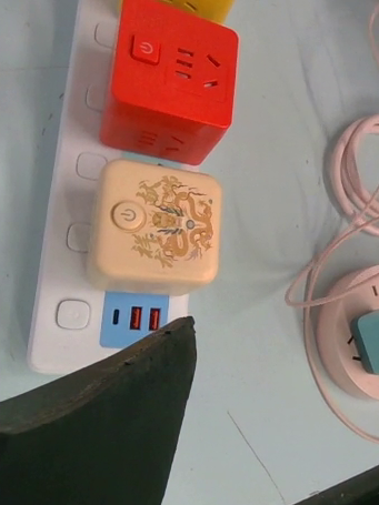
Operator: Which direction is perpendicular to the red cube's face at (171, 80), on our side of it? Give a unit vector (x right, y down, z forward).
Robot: (0.24, -0.16, -0.96)
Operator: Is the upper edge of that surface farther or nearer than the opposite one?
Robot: Farther.
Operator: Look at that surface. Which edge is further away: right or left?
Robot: Right.
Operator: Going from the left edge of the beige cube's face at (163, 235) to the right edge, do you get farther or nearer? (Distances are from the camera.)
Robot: Farther.
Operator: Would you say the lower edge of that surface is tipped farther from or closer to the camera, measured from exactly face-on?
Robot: Closer.
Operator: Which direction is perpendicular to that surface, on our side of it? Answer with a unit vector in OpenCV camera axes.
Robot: (0.22, -0.17, -0.96)
